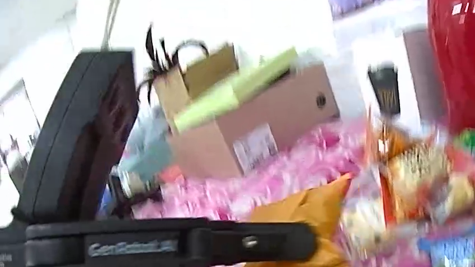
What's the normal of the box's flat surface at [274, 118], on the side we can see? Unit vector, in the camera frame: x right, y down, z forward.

(0.47, -0.04, -0.88)

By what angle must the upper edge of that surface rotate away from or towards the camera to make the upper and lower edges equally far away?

turn it 4° towards the camera

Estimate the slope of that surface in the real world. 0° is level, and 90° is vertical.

88°

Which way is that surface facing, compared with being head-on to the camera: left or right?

right

